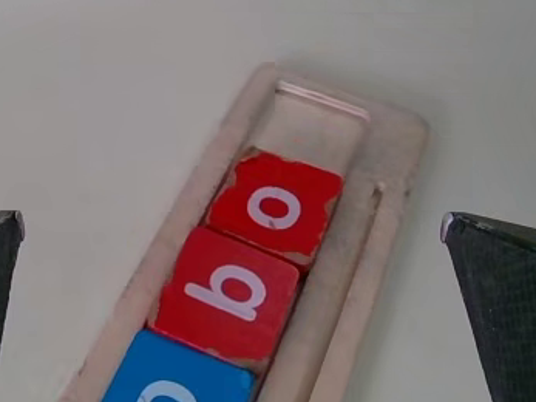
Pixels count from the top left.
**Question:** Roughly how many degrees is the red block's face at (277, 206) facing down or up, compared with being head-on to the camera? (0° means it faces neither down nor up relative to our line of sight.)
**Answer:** Up by 31°

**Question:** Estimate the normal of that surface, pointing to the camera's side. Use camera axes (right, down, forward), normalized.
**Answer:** (0.12, -0.52, -0.85)

